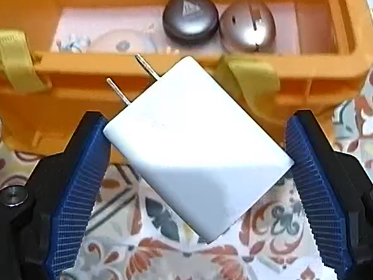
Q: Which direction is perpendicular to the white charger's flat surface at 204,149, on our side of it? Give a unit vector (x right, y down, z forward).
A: [-0.07, -0.13, -0.99]
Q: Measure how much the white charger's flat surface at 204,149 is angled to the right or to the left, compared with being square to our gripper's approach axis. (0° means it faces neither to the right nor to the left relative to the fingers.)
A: to the left by 4°
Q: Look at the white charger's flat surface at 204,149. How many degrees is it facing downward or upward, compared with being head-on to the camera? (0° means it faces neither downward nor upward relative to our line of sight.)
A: upward by 6°
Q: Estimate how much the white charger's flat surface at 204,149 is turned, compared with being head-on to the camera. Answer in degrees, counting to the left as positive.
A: 2
